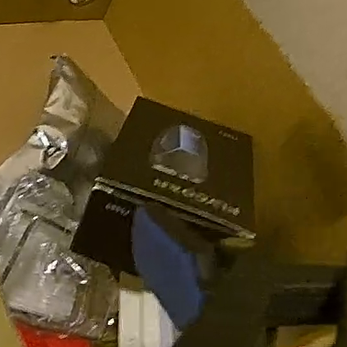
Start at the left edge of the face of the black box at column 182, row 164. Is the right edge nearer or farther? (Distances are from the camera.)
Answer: Farther
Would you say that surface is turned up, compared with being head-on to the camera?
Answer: Yes
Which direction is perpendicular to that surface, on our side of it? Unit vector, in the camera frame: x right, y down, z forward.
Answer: [0.35, -0.83, -0.44]
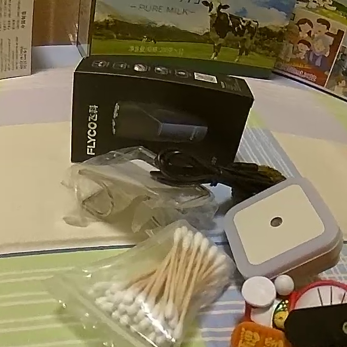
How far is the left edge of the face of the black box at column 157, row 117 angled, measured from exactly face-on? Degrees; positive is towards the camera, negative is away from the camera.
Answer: -2
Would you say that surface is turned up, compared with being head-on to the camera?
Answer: No
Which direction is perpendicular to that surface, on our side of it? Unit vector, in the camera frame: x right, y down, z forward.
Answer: [0.00, 0.50, -0.87]
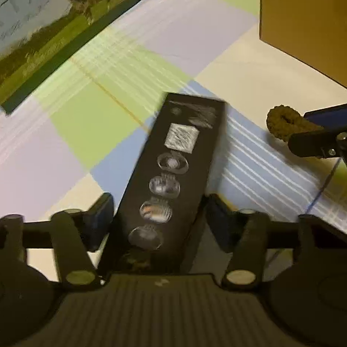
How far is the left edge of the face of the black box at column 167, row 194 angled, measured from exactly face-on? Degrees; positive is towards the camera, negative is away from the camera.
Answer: -6
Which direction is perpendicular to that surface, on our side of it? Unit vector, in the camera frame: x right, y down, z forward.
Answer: [-0.08, -0.37, -0.93]
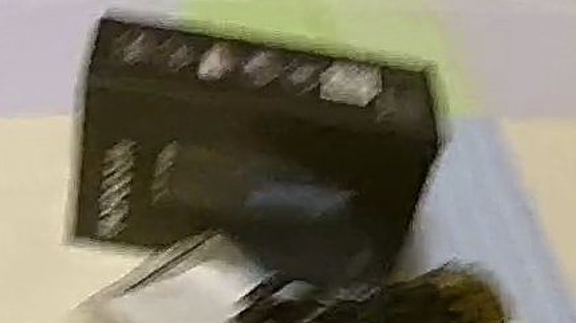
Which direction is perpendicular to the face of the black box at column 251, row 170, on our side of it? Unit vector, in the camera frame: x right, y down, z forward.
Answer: [0.00, 0.60, -0.80]
